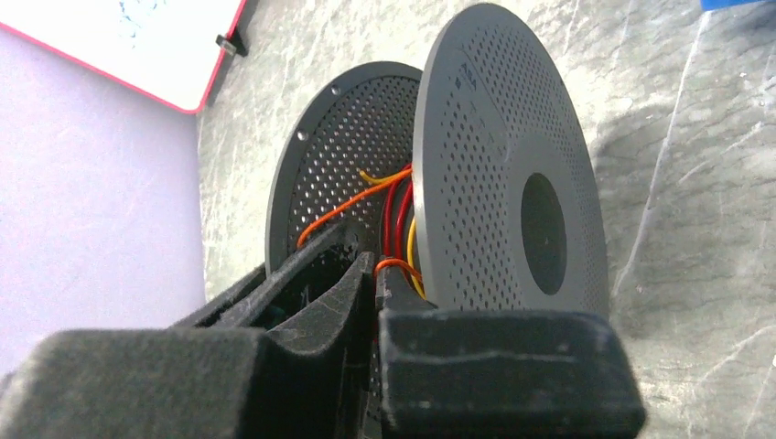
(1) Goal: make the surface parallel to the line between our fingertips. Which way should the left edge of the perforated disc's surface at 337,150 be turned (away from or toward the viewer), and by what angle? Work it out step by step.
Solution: Normal (right, down, forward): [0.57, -0.09, -0.82]
Line between the fingertips: [1.00, 0.00, -0.02]
Result: turn it away from the viewer by 36°
